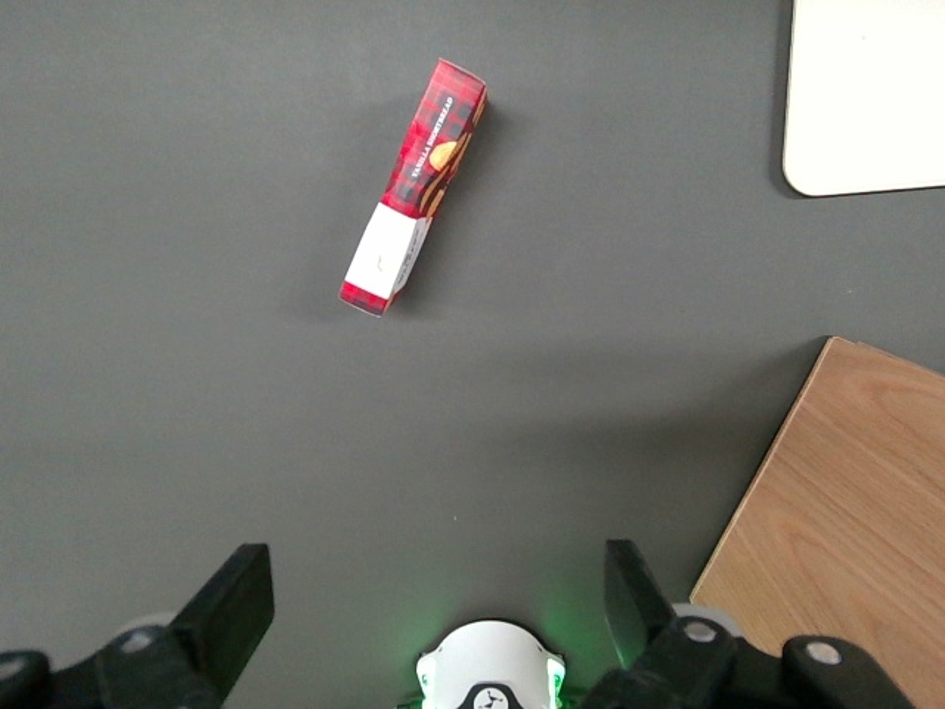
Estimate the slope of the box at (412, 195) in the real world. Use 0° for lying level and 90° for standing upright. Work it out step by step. Ends: upper (470, 73); lower (358, 308)
Axis, lower to upper (right, down, forward): [0.47, -0.82, -0.33]
Up: [-0.02, 0.29, -0.96]
Result: 4 degrees
